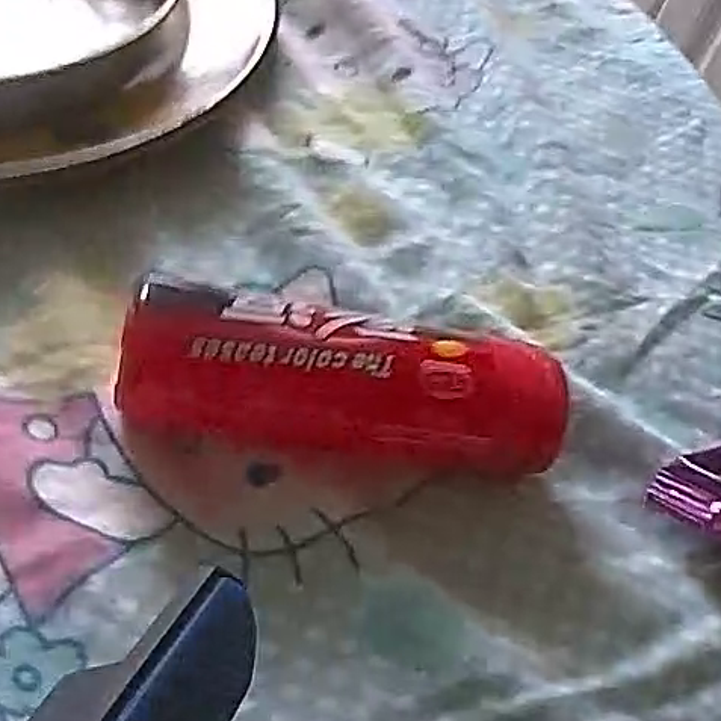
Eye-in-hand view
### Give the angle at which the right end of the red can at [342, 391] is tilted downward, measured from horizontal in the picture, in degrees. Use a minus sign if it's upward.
9

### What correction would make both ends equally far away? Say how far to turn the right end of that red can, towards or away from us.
Turn it 11 deg towards us.

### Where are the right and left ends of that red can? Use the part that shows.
[568, 424] and [117, 353]

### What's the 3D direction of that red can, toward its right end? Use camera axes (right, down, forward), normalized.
(0.97, 0.16, 0.20)

